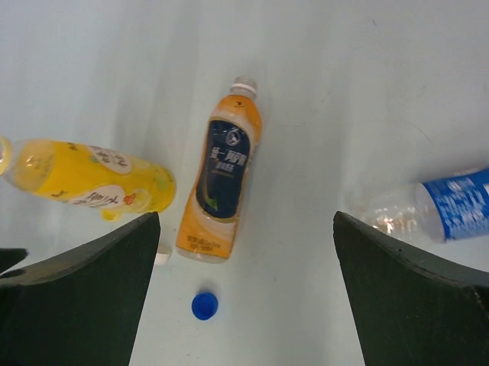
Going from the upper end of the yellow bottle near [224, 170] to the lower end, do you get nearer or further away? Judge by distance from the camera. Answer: nearer
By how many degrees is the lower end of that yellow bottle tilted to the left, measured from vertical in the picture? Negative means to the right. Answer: 14
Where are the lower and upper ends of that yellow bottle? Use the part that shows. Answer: [202, 260] and [247, 78]
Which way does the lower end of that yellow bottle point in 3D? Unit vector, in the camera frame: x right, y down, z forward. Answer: [-0.23, 0.97, -0.12]
